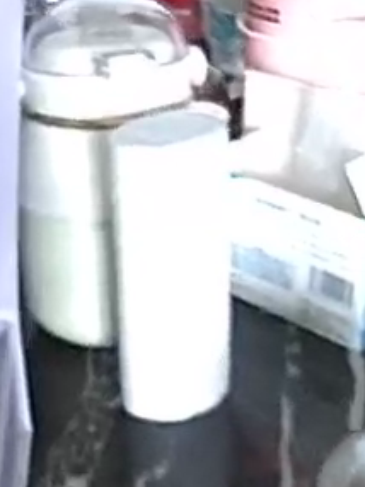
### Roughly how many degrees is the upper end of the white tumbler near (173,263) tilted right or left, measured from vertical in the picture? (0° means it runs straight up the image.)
2° left

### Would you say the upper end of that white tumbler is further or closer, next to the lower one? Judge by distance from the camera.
closer

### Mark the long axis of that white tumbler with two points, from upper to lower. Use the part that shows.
(169,106) and (178,421)

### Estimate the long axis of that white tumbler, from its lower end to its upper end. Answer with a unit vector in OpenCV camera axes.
(-0.02, -0.90, -0.43)

